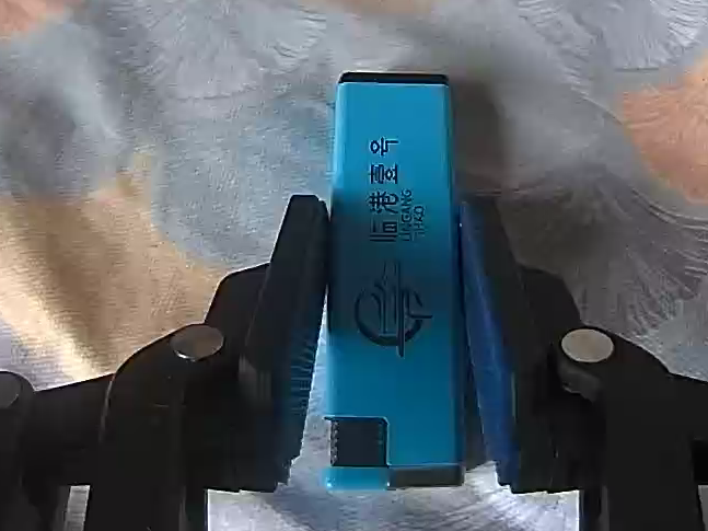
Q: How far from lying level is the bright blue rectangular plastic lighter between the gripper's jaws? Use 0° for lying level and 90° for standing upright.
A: 1 deg
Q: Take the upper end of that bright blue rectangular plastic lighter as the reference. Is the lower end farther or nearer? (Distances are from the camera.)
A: nearer
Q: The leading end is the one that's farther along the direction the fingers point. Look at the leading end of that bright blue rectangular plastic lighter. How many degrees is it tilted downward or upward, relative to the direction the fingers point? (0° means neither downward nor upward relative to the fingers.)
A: 39 deg up
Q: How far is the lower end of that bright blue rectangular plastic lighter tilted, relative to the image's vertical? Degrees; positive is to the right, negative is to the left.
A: 1
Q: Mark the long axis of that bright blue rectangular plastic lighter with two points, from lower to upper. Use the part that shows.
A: (398,489) and (393,72)
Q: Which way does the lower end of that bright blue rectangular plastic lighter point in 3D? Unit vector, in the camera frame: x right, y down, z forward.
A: (-0.01, 0.96, -0.28)
